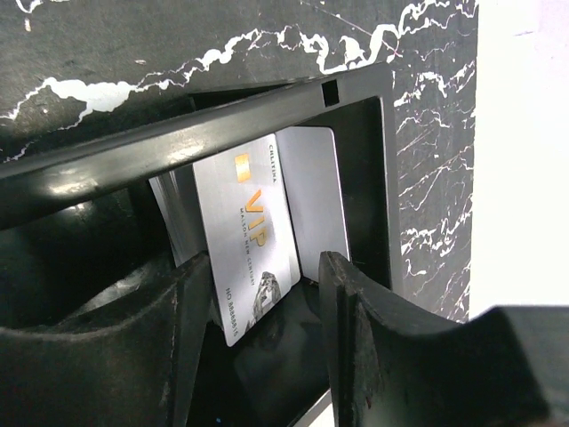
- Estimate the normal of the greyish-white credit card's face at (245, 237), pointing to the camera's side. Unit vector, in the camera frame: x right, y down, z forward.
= (0.79, 0.10, -0.61)
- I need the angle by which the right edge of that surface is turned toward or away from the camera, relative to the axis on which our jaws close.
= 50 degrees away
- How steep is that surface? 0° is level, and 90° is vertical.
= 11 degrees
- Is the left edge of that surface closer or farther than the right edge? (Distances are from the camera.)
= Closer
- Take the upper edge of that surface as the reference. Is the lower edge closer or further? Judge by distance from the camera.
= Further
